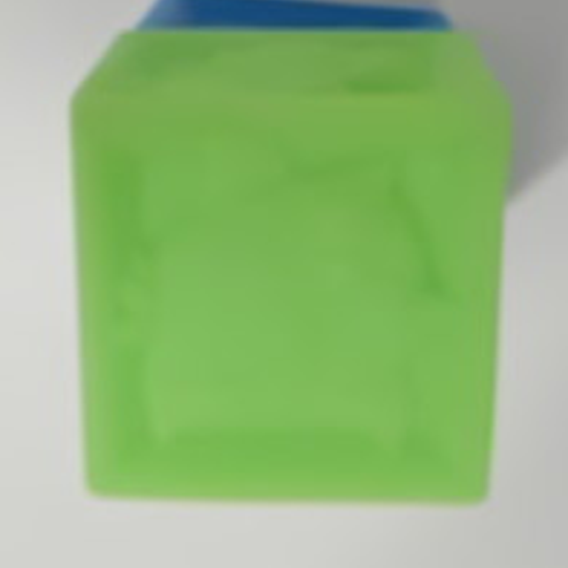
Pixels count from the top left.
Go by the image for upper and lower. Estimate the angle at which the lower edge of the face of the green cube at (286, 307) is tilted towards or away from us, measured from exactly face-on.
away from us by 19 degrees

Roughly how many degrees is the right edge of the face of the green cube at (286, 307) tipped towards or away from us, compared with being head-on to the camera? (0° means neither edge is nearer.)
0 degrees

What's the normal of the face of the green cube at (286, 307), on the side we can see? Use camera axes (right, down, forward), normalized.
[0.00, 0.31, -0.95]

